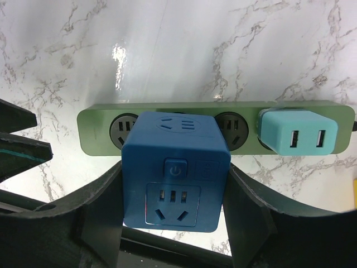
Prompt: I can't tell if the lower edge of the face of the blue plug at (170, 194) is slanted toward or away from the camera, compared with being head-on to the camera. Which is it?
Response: Away

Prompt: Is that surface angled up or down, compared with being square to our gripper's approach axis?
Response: Up

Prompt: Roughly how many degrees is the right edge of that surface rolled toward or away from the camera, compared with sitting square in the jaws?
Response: Toward by 1 deg

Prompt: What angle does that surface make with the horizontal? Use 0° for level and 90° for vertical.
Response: 3 deg

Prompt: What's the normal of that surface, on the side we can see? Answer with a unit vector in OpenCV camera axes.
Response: (0.00, 0.33, -0.94)

